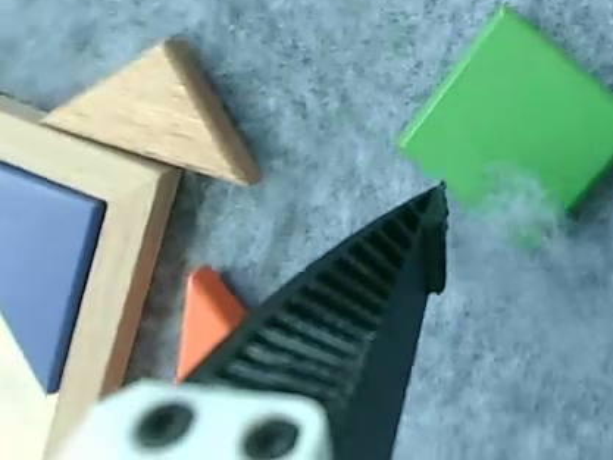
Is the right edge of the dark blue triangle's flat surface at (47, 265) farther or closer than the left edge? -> closer
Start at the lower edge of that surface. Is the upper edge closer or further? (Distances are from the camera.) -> closer
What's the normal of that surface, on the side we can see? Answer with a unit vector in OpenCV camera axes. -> x=-0.37, y=0.31, z=-0.88
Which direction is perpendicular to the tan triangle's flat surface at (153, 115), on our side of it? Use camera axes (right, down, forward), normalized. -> x=-0.37, y=0.35, z=-0.86
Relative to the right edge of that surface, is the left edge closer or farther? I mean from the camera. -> farther
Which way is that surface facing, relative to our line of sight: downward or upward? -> down
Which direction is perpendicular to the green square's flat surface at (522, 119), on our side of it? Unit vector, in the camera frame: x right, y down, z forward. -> x=-0.34, y=0.32, z=-0.88
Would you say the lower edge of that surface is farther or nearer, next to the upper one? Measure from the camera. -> farther
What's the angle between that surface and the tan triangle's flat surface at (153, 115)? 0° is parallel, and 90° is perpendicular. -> 3°
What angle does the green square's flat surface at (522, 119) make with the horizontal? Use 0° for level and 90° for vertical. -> 2°
